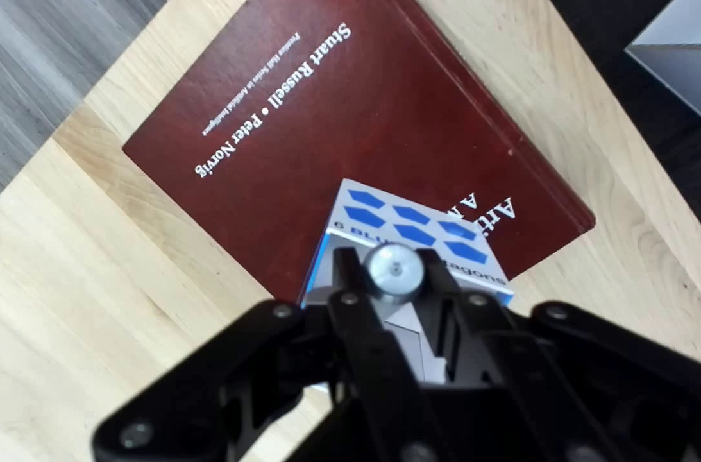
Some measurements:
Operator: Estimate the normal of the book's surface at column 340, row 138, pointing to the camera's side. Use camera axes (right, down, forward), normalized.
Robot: [-0.06, 0.36, -0.93]
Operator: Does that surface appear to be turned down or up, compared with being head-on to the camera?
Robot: Down
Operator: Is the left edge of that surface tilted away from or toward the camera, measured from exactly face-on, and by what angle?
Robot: Away by 5°
